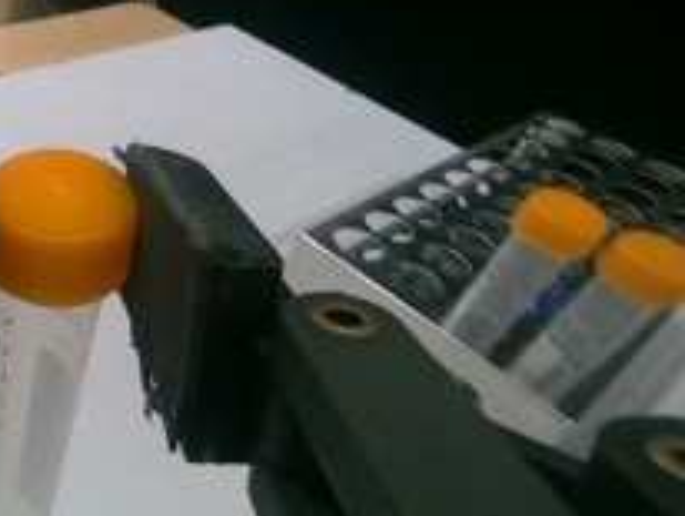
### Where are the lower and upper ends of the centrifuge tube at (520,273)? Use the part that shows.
(461,342) and (583,199)

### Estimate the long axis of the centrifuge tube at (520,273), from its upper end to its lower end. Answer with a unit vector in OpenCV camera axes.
[-0.35, 0.66, 0.67]

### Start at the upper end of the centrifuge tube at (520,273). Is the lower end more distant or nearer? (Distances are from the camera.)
more distant

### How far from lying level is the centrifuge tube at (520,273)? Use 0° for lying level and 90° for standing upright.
81 deg

